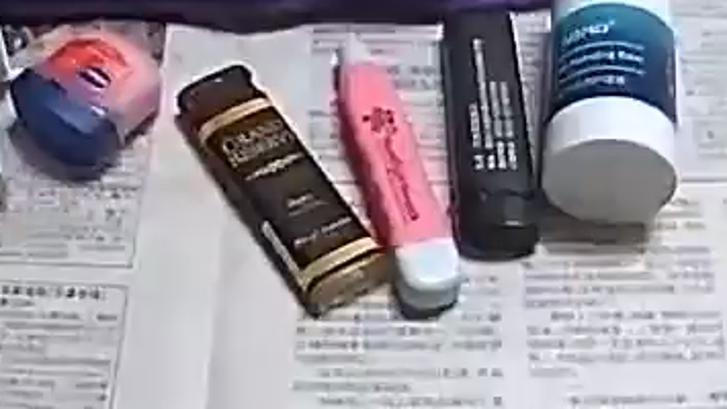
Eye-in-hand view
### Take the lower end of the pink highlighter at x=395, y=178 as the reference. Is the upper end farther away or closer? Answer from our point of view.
Farther away

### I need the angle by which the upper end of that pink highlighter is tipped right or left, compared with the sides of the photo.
20 degrees left

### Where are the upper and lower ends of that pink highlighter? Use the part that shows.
x=347, y=47 and x=442, y=310

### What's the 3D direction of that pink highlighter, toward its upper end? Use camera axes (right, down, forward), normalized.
(-0.26, -0.78, 0.56)

